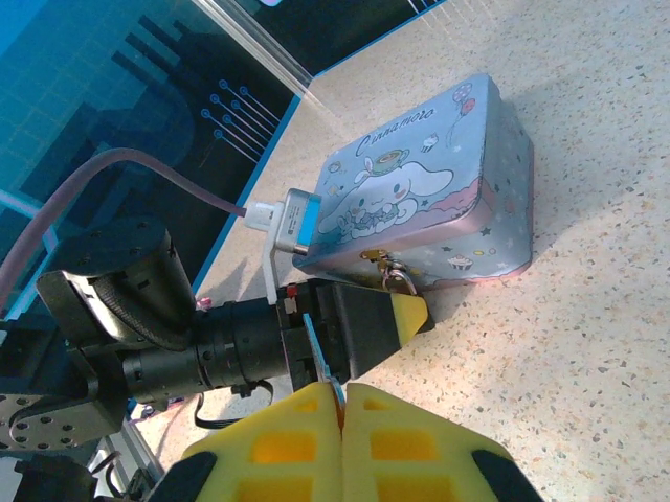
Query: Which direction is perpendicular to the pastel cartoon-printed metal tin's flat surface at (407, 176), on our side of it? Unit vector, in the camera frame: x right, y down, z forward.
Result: x=-0.70, y=-0.49, z=-0.52
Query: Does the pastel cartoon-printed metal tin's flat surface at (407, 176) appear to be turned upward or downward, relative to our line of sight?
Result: upward
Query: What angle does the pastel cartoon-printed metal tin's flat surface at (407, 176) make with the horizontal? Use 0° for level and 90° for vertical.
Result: 0°
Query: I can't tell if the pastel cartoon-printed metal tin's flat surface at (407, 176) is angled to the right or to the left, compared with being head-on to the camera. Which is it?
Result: to the left
